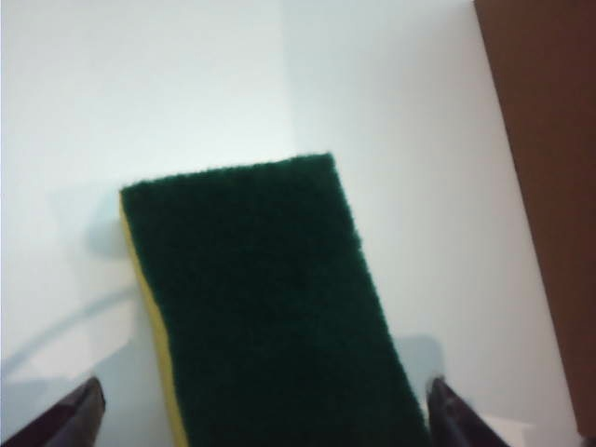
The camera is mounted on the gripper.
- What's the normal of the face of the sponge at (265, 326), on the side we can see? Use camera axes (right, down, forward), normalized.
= (0.41, -0.29, -0.87)
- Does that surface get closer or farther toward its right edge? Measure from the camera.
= Farther
